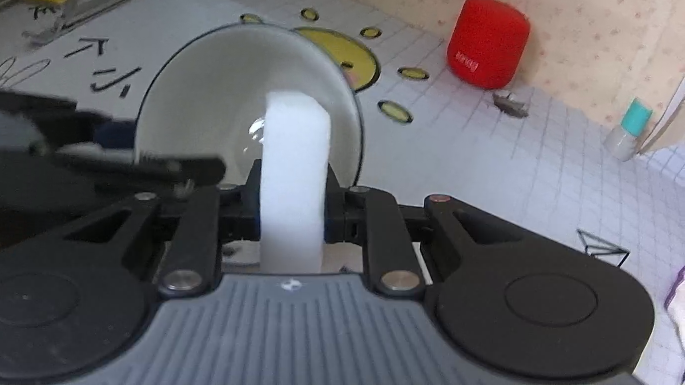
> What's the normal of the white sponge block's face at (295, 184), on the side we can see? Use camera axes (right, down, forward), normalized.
x=0.16, y=0.18, z=-0.97
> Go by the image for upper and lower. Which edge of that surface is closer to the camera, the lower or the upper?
upper
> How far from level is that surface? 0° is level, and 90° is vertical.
48°
